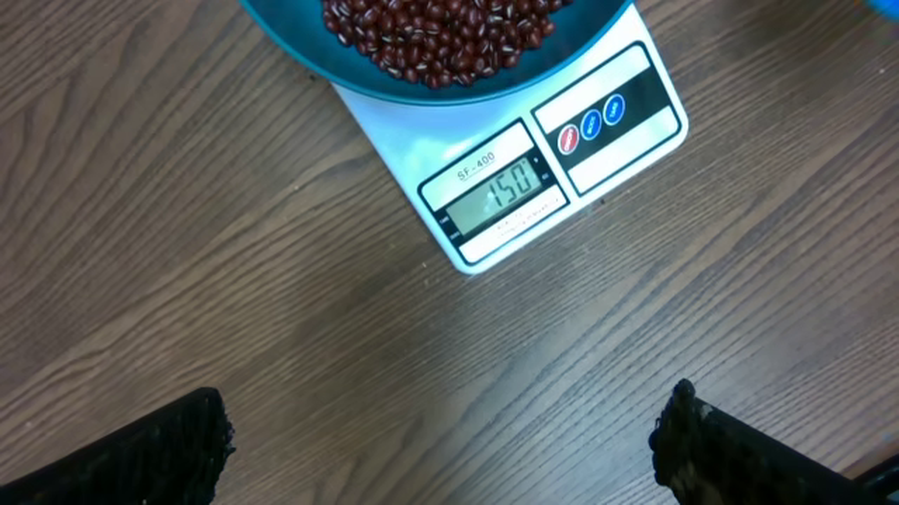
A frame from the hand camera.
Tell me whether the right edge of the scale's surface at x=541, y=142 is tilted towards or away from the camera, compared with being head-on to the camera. Away from the camera.
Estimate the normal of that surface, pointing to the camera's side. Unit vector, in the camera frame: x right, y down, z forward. (0.07, 0.26, -0.96)
